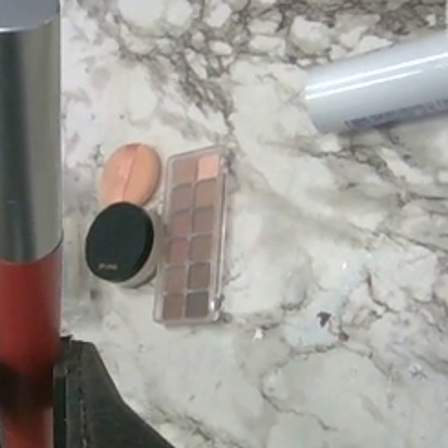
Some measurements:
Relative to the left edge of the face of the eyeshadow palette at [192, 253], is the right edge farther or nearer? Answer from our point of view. nearer
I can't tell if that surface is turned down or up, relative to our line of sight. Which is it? up
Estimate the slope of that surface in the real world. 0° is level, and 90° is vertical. 2 deg
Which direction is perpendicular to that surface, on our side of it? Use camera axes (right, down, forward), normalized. x=-0.56, y=-0.28, z=-0.78
